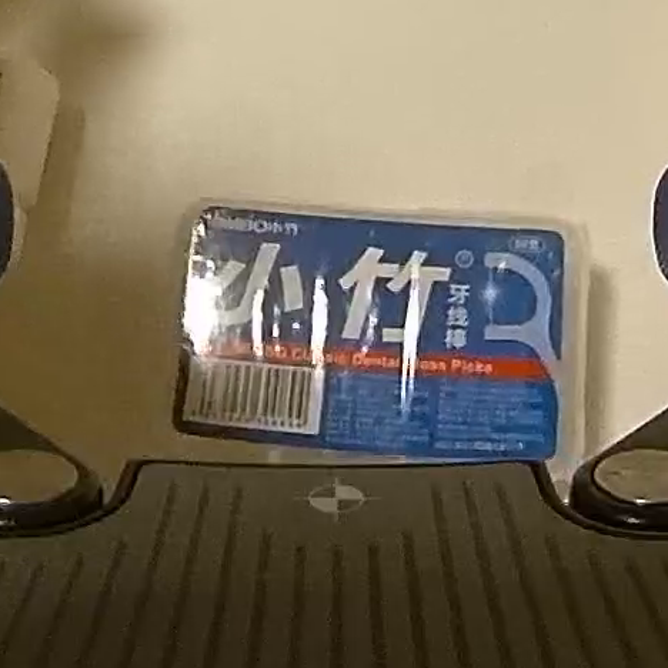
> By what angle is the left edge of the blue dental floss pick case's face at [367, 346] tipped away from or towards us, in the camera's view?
0 degrees.
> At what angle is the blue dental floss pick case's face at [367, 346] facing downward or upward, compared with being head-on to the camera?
8 degrees upward.
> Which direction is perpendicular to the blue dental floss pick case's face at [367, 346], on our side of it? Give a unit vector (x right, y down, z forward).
(-0.03, -0.16, -0.99)
